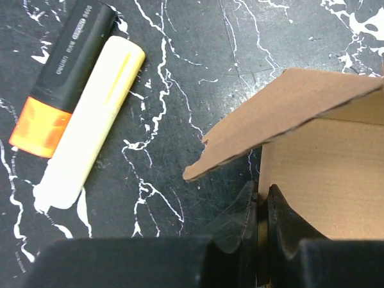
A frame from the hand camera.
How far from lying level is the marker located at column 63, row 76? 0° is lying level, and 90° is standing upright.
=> 3 degrees
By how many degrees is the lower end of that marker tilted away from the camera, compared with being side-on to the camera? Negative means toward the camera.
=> 1
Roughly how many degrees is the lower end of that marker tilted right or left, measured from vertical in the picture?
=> 25 degrees left
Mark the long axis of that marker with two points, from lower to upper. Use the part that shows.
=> column 28, row 152 and column 99, row 0
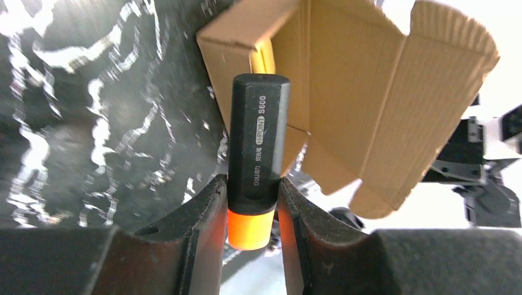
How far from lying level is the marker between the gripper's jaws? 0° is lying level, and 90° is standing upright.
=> 4 degrees
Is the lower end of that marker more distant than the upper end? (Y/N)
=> Y
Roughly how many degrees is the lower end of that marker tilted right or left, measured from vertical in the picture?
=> 5 degrees left
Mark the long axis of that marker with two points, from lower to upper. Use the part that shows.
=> column 249, row 250 and column 263, row 74
